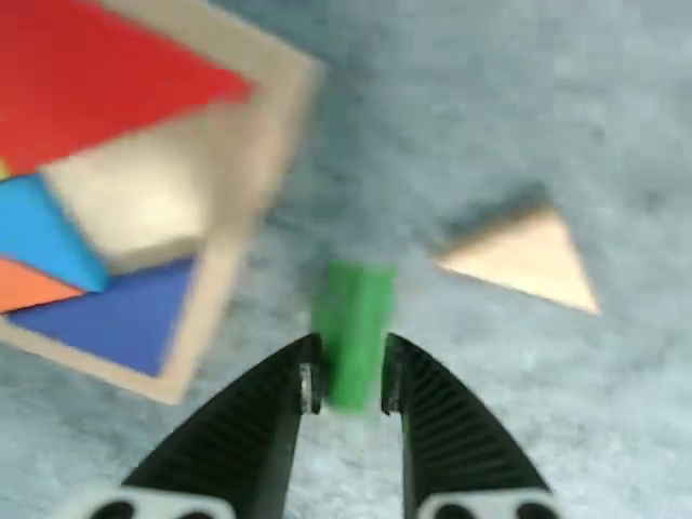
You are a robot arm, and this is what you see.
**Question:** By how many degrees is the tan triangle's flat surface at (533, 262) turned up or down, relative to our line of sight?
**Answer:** 34° down

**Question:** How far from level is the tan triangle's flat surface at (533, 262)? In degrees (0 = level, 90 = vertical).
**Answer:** 2°

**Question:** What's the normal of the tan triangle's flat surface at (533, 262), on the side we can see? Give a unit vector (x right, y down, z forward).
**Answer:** x=-0.08, y=0.53, z=-0.84

